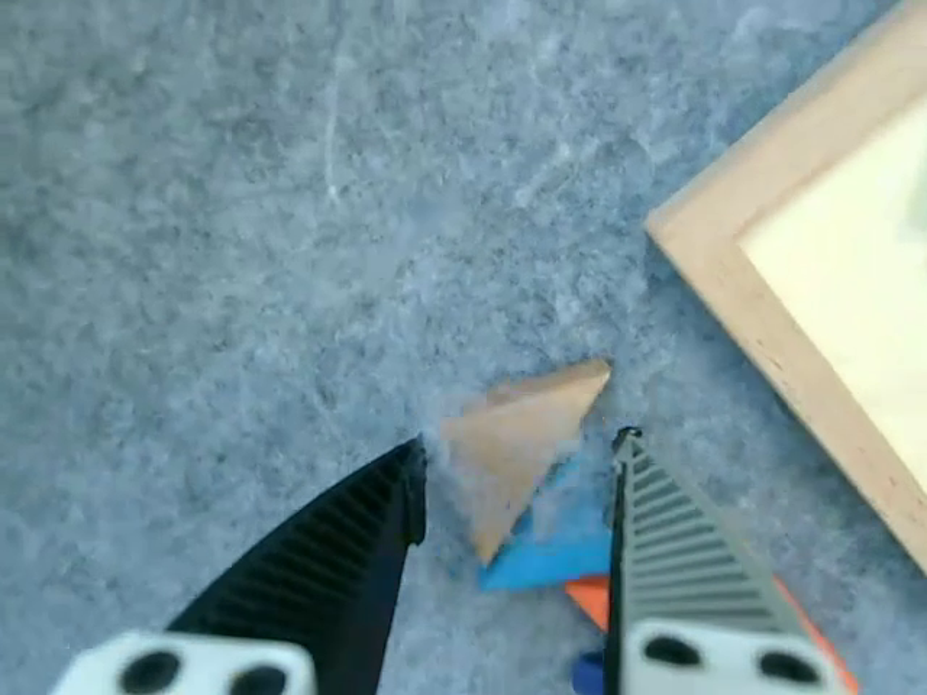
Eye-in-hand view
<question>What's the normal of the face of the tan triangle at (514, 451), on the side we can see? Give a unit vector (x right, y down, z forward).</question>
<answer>x=-0.02, y=0.39, z=-0.92</answer>
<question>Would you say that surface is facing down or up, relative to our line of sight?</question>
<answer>down</answer>
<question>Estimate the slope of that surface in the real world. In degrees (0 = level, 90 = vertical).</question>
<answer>1 degree</answer>
